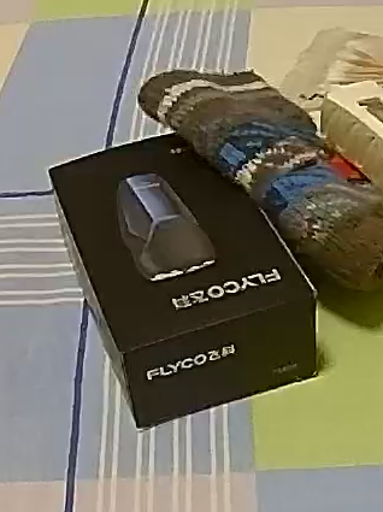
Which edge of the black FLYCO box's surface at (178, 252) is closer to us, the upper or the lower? lower
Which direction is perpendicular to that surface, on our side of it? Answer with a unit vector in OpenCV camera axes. (-0.08, -0.73, -0.68)
